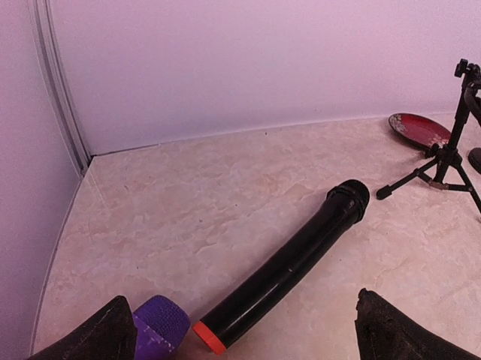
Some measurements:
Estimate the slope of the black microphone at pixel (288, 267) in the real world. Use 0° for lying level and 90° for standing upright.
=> 4°
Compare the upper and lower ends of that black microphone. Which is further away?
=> the upper end
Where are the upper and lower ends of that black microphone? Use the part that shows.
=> (362, 183) and (205, 343)
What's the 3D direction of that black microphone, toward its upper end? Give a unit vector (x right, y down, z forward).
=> x=0.71, y=-0.50, z=0.49
